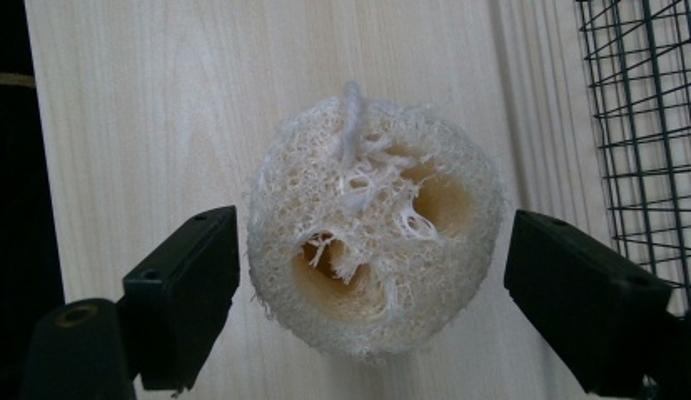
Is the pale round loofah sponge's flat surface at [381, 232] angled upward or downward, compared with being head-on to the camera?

Downward

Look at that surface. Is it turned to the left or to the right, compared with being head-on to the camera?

To the right

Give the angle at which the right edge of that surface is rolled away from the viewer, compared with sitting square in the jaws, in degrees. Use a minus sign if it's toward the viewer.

6

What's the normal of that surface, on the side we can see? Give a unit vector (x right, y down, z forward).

[0.14, 0.15, -0.98]

